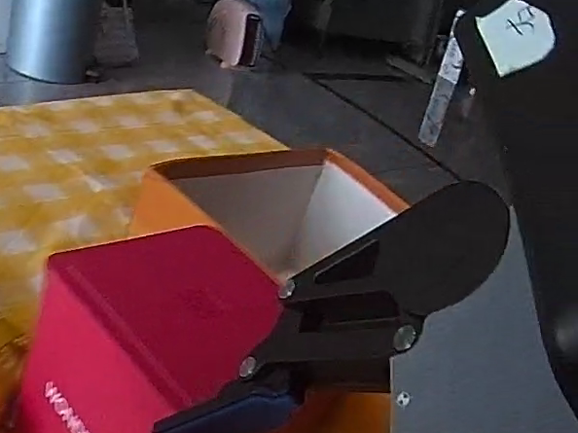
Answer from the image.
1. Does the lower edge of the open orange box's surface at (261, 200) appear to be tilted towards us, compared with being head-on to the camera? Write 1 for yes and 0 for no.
0
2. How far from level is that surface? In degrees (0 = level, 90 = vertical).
88 deg
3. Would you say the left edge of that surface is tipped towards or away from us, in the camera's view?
Towards
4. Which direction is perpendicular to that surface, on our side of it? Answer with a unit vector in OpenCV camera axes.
x=0.73, y=0.50, z=-0.46
